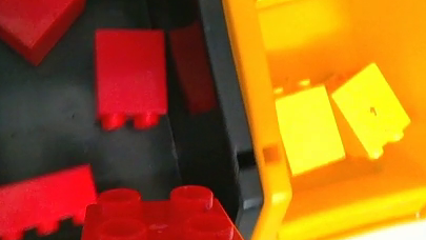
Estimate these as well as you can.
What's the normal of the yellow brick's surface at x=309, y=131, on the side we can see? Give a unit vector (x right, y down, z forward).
x=0.34, y=-0.09, z=-0.94
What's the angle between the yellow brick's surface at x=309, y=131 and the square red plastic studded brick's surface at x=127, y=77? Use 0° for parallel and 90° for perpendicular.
2°
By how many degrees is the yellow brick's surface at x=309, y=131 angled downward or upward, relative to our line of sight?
upward by 4°
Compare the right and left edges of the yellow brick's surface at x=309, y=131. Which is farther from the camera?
the right edge
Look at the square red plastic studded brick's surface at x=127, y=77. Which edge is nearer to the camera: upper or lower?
the lower edge
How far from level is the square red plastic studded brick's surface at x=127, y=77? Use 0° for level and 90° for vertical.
1°
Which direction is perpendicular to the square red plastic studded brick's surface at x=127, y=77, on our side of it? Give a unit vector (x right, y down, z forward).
x=0.31, y=-0.09, z=-0.95
